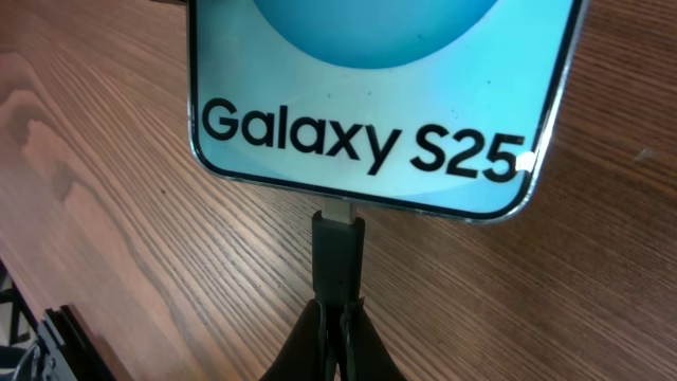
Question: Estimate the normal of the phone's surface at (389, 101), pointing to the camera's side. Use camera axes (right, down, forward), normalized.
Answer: (-0.22, 0.26, -0.94)

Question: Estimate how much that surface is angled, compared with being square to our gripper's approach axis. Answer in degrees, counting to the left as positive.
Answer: 13

